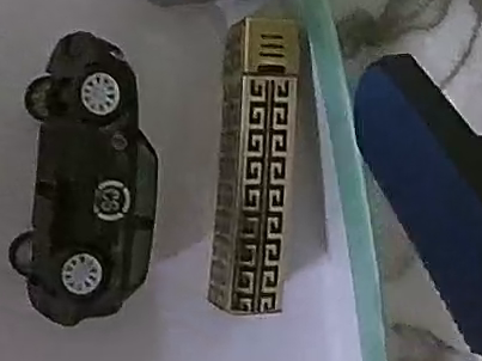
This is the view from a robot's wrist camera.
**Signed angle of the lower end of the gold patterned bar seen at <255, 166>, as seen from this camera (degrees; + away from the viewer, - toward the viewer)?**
1

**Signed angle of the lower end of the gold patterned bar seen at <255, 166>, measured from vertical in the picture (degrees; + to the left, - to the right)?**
5

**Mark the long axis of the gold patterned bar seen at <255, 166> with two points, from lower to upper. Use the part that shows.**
<240, 315> and <264, 15>

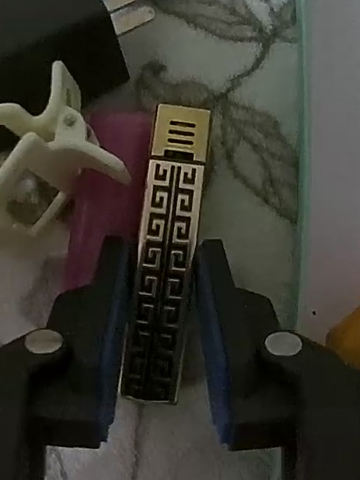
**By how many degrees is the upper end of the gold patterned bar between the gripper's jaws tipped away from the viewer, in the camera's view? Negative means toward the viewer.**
-3

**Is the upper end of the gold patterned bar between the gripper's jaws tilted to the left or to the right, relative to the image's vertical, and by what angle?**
7° right

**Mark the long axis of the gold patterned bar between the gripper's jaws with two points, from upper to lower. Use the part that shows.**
<183, 106> and <148, 402>

